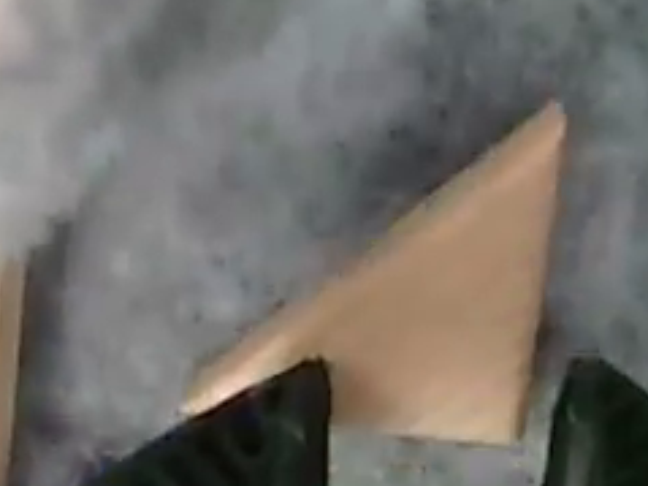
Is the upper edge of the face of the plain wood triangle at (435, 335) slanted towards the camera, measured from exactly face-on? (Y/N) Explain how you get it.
Normal (right, down, forward): (-0.13, 0.45, -0.89)
Result: Y
